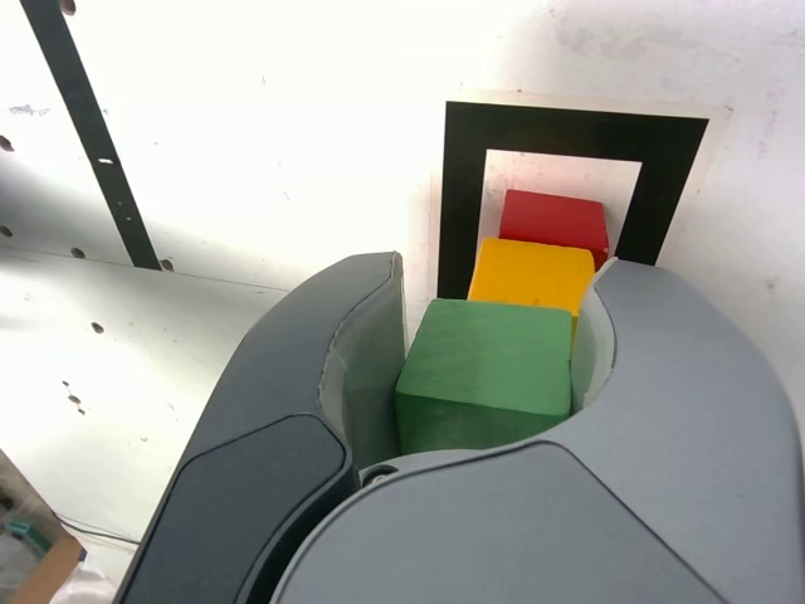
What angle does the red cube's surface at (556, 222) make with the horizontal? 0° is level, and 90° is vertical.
89°

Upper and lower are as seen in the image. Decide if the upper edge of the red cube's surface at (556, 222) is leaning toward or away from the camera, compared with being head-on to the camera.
away

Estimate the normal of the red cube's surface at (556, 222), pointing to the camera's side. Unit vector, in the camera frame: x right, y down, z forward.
x=0.01, y=-0.79, z=-0.61

